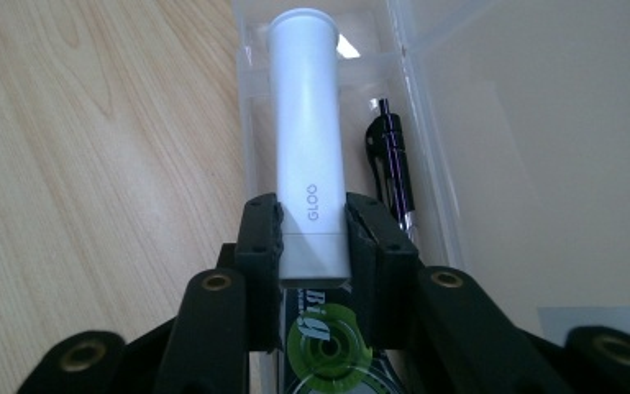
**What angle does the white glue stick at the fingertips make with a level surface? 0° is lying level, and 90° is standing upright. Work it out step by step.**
Ends: upper (300,8); lower (319,288)
Axis, lower to upper (right, down, forward): x=-0.07, y=-0.97, z=0.24
Up: x=0.01, y=-0.23, z=-0.97
Result: 0 deg.

